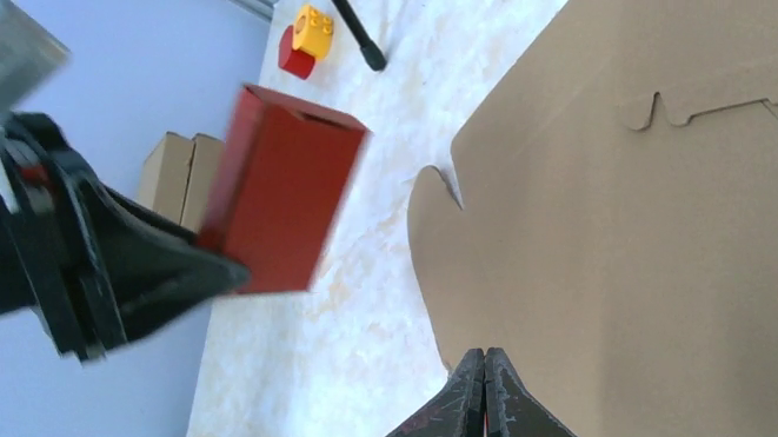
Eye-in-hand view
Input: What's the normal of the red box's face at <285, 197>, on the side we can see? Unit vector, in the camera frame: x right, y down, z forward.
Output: [0.48, 0.42, -0.77]
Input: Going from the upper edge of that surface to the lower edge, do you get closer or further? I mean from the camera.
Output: further
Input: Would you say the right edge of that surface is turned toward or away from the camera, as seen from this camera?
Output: away from the camera
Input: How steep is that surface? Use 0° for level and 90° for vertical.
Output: 83°
